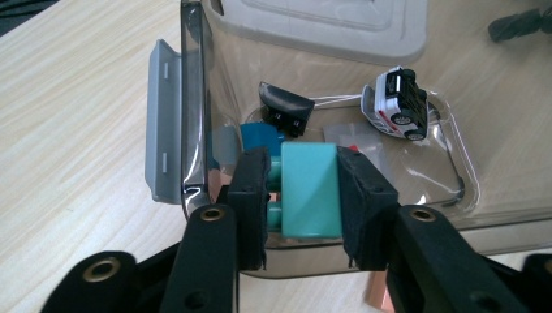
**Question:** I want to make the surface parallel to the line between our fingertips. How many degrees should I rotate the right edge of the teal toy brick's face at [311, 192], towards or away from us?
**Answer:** turn it towards us by 1 deg

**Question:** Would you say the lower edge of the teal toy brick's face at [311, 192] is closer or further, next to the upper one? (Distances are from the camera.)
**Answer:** closer

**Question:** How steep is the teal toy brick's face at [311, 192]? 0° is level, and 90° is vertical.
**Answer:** 8 deg

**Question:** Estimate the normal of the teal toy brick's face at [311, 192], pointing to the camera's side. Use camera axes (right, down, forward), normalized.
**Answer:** [0.01, -0.48, -0.88]

